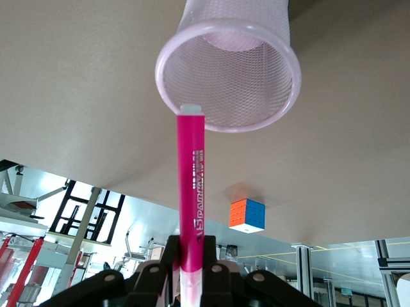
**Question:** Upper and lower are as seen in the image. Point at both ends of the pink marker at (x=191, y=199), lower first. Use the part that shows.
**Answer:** (x=190, y=306) and (x=191, y=105)

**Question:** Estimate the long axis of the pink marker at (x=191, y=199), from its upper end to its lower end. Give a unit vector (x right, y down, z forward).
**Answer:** x=-0.02, y=0.97, z=0.24

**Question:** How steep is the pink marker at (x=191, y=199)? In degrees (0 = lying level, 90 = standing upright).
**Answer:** 46°

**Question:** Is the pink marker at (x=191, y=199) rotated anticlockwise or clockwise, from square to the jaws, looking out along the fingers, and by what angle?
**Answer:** clockwise by 2°

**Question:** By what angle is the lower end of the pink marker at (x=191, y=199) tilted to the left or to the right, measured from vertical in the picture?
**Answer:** 0°

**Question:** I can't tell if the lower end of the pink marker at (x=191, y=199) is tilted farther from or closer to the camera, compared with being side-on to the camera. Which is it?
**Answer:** farther from the camera

